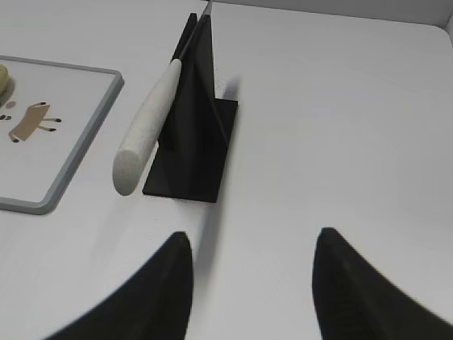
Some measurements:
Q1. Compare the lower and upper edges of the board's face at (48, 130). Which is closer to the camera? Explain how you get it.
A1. Normal (right, down, forward): x=-0.02, y=-0.62, z=-0.79
Result: lower

